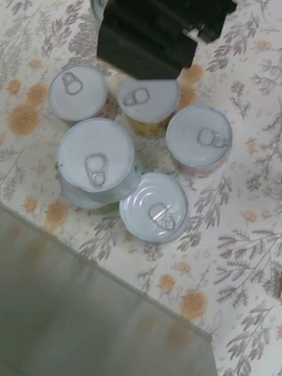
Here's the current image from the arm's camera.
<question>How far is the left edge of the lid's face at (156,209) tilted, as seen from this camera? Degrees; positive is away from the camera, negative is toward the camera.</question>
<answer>3</answer>
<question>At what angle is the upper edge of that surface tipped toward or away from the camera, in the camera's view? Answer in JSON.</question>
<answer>{"direction": "away", "degrees": 6}</answer>
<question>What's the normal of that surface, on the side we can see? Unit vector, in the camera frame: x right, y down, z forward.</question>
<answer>x=-0.10, y=-0.15, z=-0.98</answer>
